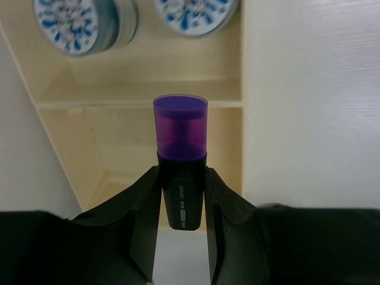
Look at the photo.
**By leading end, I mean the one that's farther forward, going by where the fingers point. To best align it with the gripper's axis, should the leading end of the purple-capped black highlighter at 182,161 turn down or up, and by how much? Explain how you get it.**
Ends: upper 180,94; lower 184,230
Axis, lower to upper (right, down, forward): x=-0.01, y=-0.90, z=-0.44
Fingers: x=0.00, y=-0.76, z=0.65
Result: turn it down by 67 degrees

